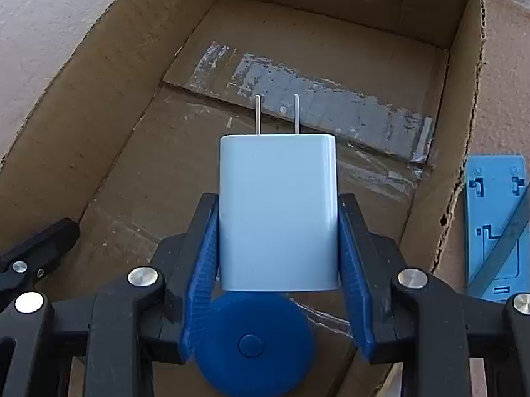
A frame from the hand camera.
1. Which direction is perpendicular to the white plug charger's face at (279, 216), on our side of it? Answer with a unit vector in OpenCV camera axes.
[-0.05, -0.05, -1.00]
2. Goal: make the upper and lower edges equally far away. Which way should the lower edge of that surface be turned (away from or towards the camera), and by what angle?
0°.
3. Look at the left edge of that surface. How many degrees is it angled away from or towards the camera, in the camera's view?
Away from the camera by 1°.
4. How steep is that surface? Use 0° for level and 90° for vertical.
14°.
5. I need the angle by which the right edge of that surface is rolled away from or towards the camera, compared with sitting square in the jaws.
Towards the camera by 1°.
